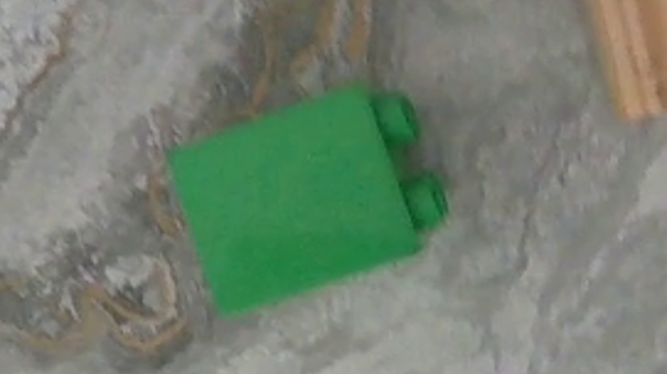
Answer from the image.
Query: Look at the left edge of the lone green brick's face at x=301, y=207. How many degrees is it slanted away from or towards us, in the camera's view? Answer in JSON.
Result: {"direction": "away", "degrees": 11}
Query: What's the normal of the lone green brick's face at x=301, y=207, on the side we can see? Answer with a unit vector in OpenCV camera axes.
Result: (-0.16, 0.04, -0.99)
